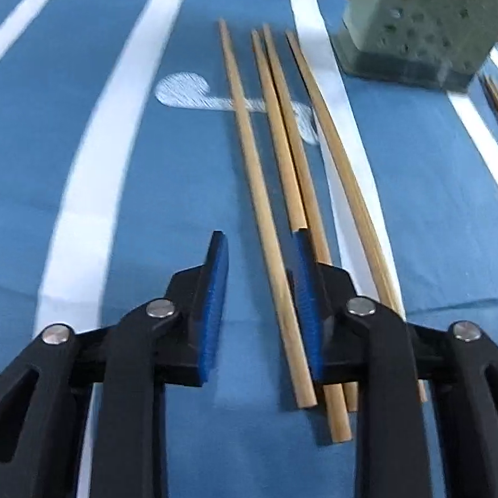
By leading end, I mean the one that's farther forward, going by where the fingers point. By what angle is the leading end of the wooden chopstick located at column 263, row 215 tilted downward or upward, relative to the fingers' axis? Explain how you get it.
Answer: Ends: upper column 221, row 20; lower column 307, row 407
Axis, lower to upper (right, down, forward): [-0.17, -0.90, 0.41]
Fingers: [0.02, -0.52, 0.86]
Result: 35 degrees upward
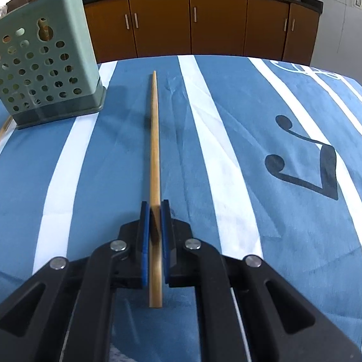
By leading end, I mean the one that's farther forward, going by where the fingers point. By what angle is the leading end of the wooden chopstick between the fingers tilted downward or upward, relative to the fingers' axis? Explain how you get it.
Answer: Ends: upper column 153, row 71; lower column 157, row 307
Axis, lower to upper (right, down, forward): [-0.09, -0.83, 0.55]
Fingers: [-0.13, -0.36, 0.92]
Result: 35 degrees upward
